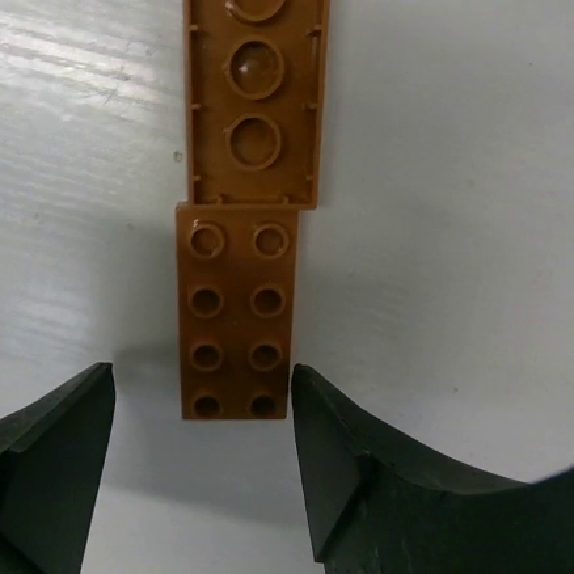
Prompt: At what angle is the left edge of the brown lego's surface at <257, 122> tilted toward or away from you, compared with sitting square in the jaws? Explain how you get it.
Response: Normal (right, down, forward): [0.09, 0.34, -0.94]
Line between the fingertips: [0.99, 0.01, 0.12]
Result: 1 deg away

